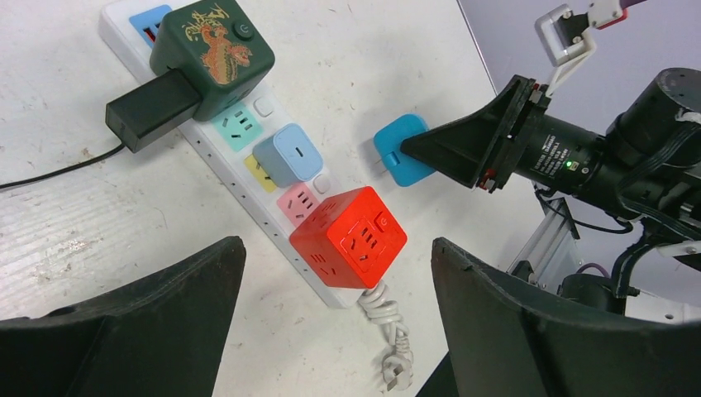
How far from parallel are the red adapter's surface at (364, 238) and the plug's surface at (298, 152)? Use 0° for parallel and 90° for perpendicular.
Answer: 4°
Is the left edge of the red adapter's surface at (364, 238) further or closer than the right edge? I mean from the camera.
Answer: closer
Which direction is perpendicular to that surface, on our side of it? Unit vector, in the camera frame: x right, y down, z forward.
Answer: [0.58, -0.15, -0.80]
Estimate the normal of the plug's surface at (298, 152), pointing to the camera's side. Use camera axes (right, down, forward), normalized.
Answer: [0.58, -0.09, -0.81]
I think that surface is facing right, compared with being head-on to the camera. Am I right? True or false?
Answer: true
